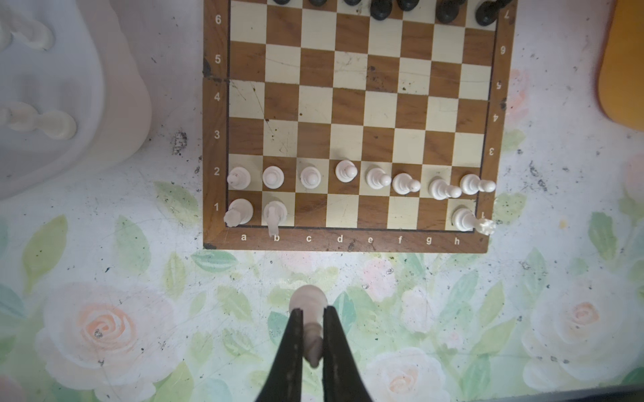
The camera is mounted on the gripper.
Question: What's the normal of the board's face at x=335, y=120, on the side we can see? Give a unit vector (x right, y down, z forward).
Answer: x=0.12, y=0.12, z=-0.98

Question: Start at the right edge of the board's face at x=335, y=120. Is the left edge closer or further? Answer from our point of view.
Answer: closer

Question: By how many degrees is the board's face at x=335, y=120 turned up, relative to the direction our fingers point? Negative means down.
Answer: 21

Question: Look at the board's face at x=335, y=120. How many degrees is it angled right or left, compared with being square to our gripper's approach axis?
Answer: 5 degrees right

